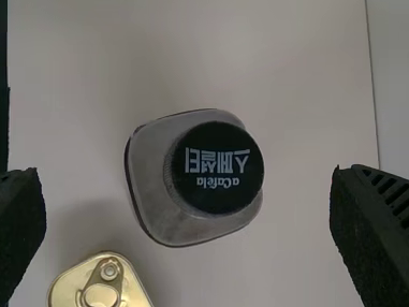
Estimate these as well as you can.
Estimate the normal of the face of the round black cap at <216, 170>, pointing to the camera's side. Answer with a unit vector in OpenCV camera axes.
x=0.20, y=-0.11, z=-0.97
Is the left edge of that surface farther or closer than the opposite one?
closer
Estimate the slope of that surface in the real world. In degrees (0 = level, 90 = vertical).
0°
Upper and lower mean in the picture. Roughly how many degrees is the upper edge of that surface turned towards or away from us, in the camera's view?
4° away
